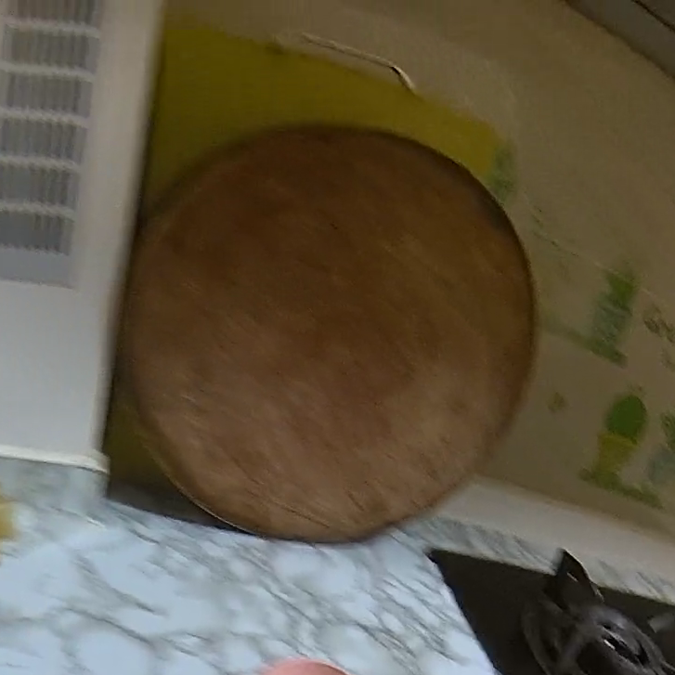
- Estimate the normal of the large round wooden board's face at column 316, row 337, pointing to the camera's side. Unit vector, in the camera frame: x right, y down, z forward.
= (0.34, 0.32, -0.88)
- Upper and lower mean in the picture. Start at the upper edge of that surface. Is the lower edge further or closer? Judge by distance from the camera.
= Further
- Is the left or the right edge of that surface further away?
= The right edge
